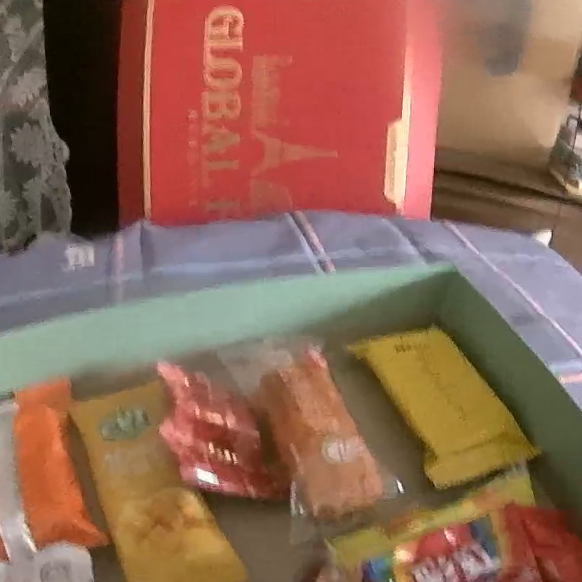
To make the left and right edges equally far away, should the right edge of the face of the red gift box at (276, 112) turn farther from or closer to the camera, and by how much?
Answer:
Turn it closer to the camera by 3°
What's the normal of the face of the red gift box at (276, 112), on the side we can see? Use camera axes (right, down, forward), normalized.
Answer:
(0.09, 0.25, -0.96)
